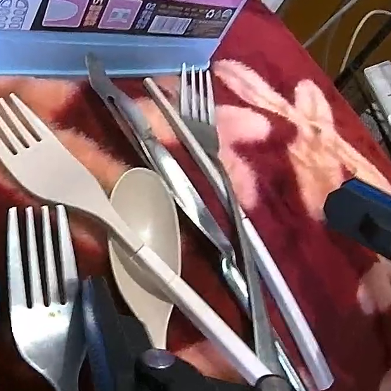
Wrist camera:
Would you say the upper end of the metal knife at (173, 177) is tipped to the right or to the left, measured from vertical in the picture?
to the left

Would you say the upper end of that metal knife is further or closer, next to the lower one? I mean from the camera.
further

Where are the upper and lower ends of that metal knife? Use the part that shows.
(81, 58) and (255, 301)

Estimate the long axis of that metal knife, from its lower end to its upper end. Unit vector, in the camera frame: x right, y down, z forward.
[-0.58, -0.80, 0.14]

